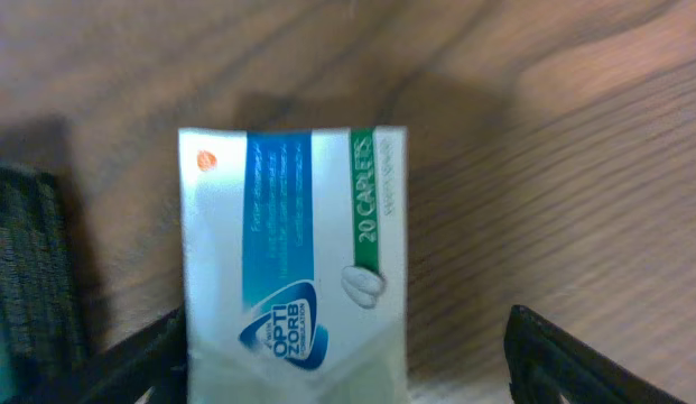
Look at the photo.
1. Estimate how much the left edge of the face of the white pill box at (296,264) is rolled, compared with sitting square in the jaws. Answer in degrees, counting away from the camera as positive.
-6
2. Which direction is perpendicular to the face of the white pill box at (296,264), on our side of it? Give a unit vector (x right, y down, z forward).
(0.08, -0.07, -0.99)
